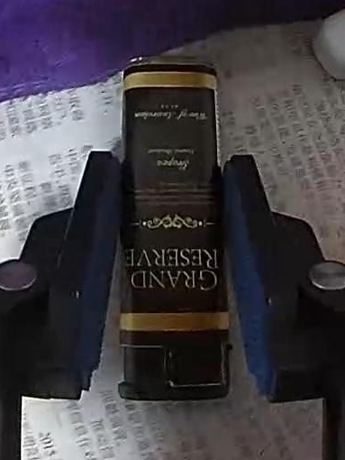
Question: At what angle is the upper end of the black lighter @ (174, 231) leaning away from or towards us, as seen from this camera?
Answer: 9° away from us

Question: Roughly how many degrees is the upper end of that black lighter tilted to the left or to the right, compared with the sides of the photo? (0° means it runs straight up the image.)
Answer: 0°

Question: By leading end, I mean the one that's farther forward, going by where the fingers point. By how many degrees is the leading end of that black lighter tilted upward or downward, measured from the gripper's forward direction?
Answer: 46° upward

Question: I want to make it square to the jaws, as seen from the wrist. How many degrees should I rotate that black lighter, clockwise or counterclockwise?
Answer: 0°

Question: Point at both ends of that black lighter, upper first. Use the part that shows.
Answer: (172, 59) and (175, 401)

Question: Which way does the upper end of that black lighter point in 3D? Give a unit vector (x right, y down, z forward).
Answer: x=-0.01, y=-0.99, z=0.14

